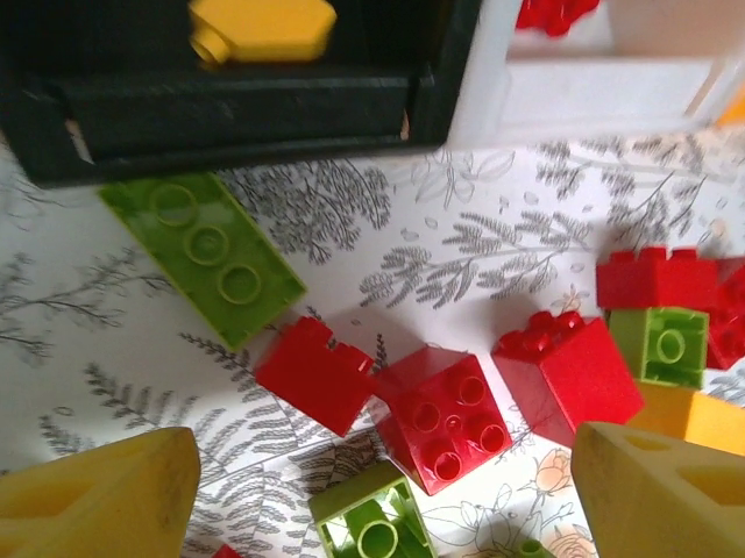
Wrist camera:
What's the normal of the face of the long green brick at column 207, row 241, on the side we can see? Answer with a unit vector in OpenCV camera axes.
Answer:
[0.23, -0.04, -0.97]
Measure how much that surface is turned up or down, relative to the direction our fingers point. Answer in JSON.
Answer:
{"direction": "up", "degrees": 28}
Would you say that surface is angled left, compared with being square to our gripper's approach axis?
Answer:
no
